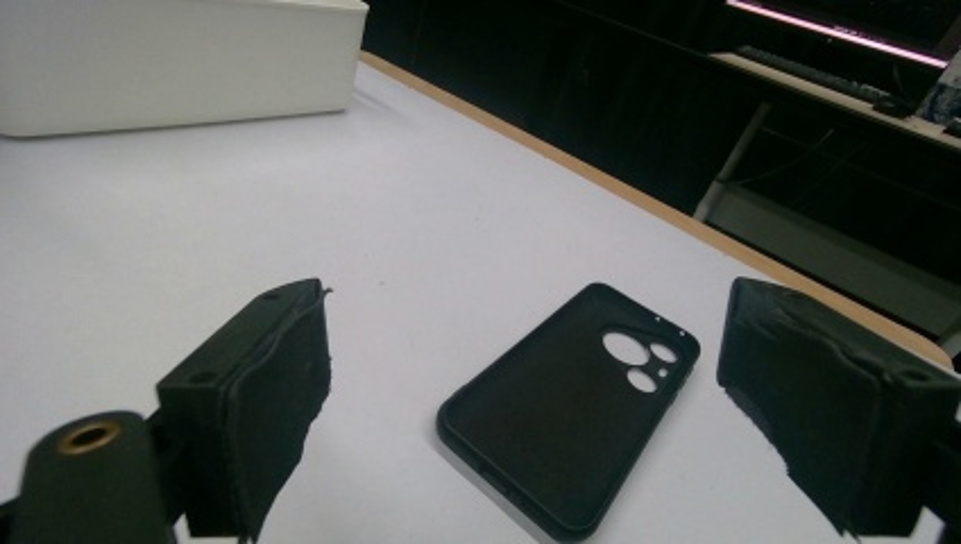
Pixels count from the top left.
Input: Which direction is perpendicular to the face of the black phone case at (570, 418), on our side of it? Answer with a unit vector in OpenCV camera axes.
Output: [0.27, -0.79, -0.55]
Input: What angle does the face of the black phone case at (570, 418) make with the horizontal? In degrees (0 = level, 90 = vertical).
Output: 1°
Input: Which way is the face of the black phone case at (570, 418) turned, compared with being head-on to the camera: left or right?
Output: right
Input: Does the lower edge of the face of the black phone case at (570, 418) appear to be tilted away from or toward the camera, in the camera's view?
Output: toward
